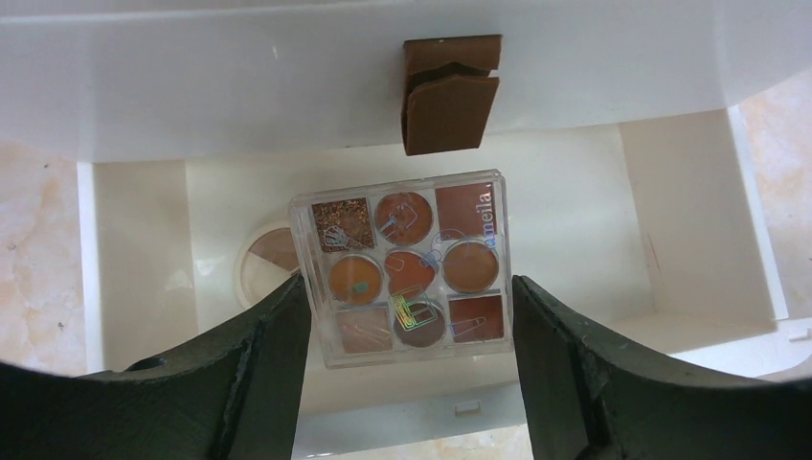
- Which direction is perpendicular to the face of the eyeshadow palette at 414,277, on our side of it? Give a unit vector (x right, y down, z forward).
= x=0.02, y=0.19, z=-0.98
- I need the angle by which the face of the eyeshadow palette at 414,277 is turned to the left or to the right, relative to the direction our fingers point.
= To the right by 2°.
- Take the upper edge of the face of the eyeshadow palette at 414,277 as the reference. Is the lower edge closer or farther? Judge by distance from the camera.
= Farther.
